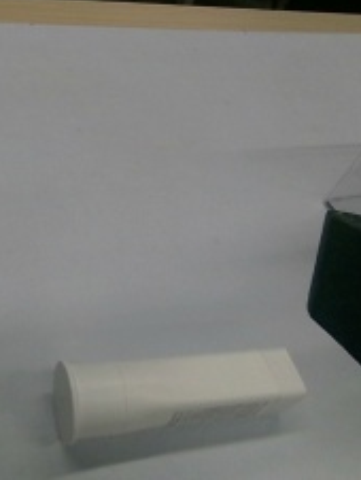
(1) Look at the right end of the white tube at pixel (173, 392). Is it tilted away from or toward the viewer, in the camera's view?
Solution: Away.
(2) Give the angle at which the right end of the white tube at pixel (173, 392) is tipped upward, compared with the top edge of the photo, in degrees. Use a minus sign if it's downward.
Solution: 5
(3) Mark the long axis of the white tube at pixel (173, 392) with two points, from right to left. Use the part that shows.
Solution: (303, 382) and (53, 402)
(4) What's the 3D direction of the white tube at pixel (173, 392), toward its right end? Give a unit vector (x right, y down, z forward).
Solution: [0.87, 0.02, 0.50]
